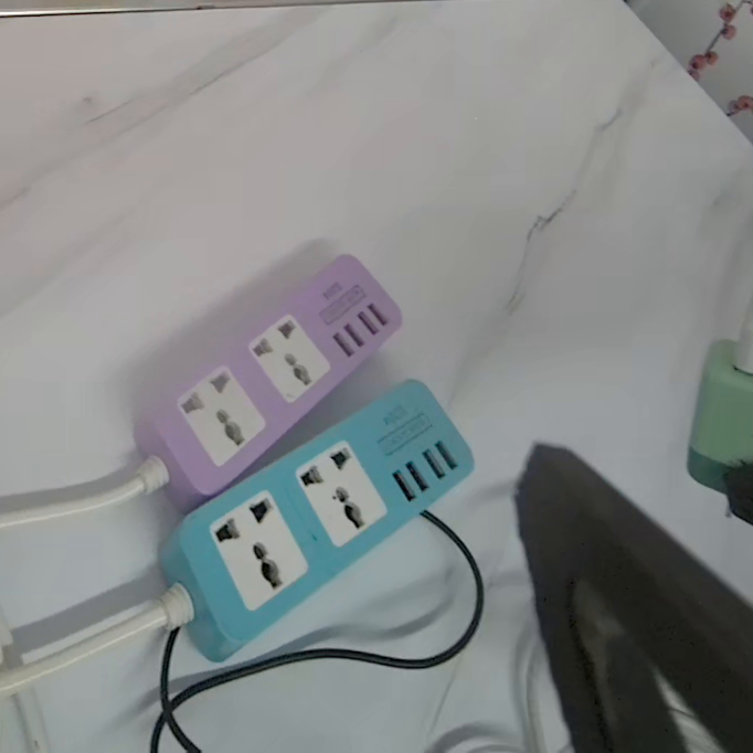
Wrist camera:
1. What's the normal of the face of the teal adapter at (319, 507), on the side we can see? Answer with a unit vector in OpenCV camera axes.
(0.49, -0.33, -0.81)
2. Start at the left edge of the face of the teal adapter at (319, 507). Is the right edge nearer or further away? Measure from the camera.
further away
